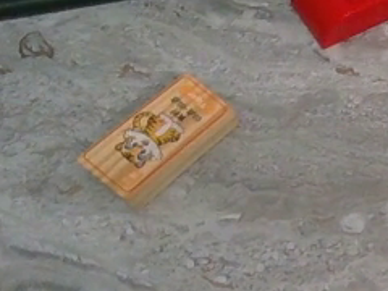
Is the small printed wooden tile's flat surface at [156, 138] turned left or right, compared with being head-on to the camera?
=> left
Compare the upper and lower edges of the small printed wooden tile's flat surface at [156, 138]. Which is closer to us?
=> the lower edge
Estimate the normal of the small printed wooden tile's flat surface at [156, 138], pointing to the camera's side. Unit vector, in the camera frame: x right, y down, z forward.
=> (-0.21, -0.42, -0.88)
